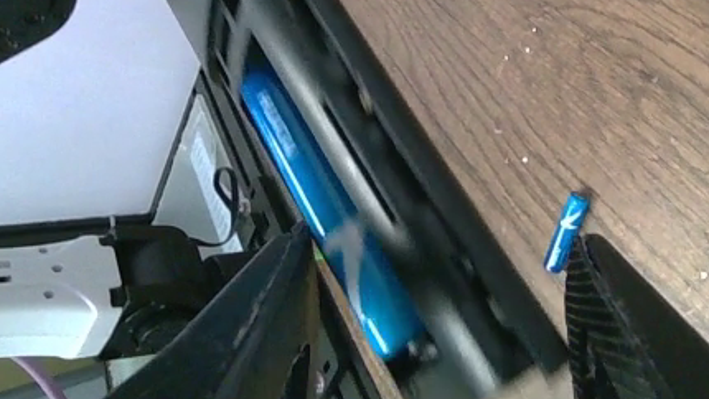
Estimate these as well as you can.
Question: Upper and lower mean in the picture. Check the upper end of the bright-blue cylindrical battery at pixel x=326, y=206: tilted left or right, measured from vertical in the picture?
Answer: Left.

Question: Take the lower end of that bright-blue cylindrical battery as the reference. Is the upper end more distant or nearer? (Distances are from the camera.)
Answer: More distant.

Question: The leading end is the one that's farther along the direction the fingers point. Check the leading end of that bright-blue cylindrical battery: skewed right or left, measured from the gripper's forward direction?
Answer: Left.

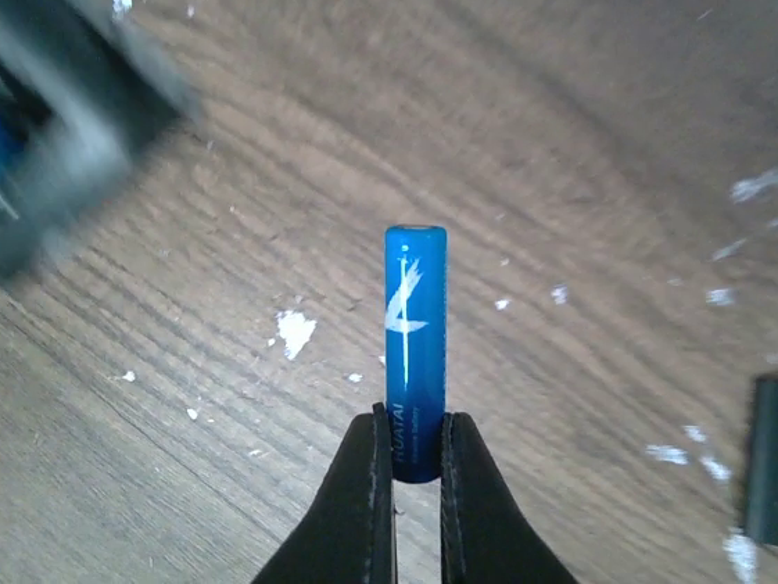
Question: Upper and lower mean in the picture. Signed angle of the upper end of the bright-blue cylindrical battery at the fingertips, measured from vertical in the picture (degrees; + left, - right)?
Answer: 0

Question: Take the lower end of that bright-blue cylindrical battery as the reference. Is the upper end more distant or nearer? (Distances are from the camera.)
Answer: Nearer.

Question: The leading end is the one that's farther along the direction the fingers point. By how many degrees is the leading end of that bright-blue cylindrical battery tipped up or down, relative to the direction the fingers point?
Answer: 75° up.

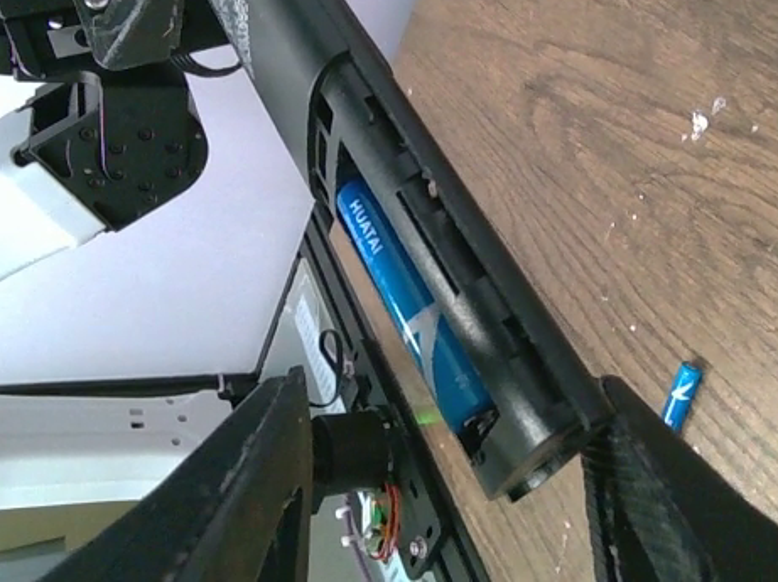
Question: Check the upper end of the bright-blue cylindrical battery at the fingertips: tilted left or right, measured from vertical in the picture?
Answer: Left.

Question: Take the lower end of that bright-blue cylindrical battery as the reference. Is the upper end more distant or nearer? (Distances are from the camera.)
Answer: More distant.

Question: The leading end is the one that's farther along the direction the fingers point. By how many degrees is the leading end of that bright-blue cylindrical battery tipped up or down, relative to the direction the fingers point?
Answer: 24° up.

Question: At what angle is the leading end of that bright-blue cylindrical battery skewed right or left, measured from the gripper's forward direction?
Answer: 31° left.

